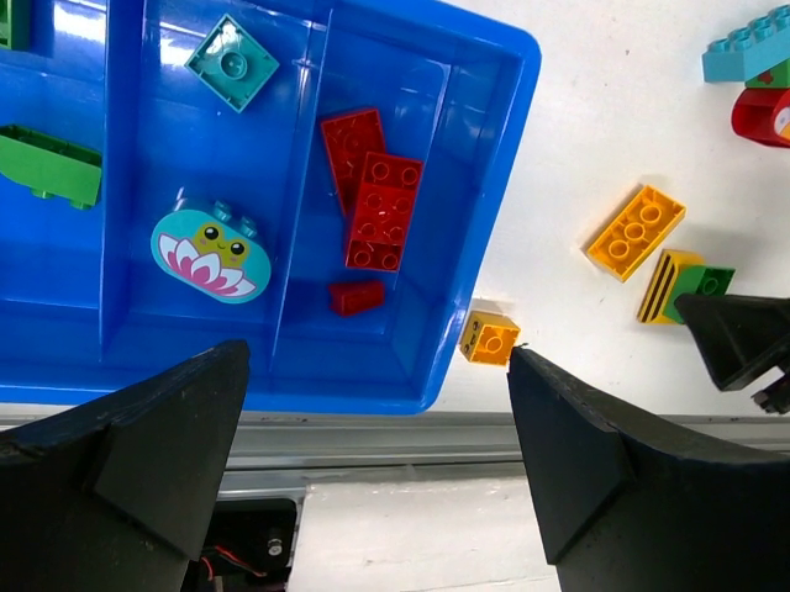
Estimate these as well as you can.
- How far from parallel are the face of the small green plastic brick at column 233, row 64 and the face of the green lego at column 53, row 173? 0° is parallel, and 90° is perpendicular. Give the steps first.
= Normal (right, down, forward): [0.21, 0.43, -0.88]
Other normal: [0.24, 0.44, -0.87]
Result: 2°
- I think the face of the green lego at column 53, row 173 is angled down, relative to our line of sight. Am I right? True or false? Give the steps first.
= Normal (right, down, forward): [0.24, 0.44, -0.87]
Result: True
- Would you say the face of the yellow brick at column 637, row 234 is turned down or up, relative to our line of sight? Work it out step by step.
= Normal (right, down, forward): [-0.38, -0.11, -0.92]
Result: Up
